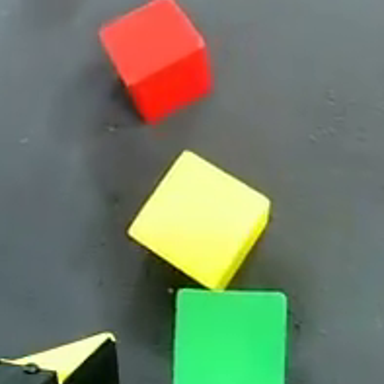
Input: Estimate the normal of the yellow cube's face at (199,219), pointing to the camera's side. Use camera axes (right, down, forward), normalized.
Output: [-0.14, -0.29, -0.95]
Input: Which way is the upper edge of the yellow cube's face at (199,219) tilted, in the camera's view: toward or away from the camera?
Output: away
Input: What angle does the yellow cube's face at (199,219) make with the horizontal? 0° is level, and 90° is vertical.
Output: 0°
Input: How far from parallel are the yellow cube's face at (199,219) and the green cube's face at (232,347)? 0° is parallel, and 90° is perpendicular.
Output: 1°
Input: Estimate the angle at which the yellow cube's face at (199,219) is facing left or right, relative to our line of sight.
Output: left by 7°
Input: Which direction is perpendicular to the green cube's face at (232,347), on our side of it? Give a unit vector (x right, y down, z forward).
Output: [-0.14, -0.30, -0.94]
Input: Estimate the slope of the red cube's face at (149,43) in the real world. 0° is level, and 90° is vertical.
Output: 0°
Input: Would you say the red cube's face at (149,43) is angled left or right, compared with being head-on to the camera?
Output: left
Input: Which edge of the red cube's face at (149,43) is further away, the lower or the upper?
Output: upper
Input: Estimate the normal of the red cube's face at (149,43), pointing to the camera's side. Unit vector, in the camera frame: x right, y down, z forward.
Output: [-0.13, -0.29, -0.95]
